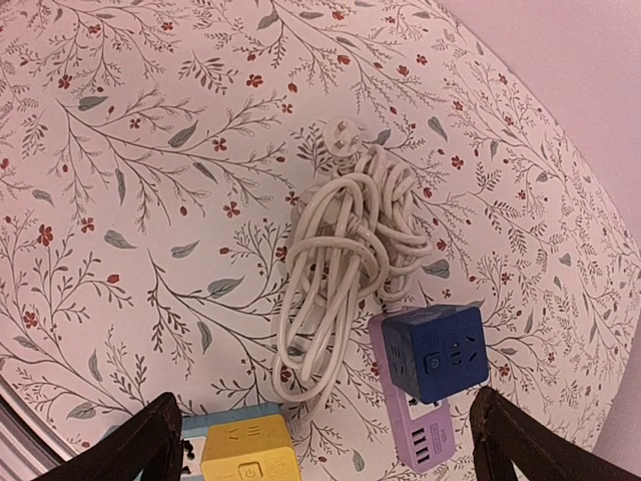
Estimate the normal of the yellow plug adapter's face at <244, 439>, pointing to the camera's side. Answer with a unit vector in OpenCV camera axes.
[-0.18, -0.98, 0.07]
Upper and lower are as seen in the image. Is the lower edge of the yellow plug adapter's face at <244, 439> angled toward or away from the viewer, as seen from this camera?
Toward
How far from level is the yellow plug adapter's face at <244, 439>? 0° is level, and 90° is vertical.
87 degrees
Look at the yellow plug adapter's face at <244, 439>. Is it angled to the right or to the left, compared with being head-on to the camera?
Left
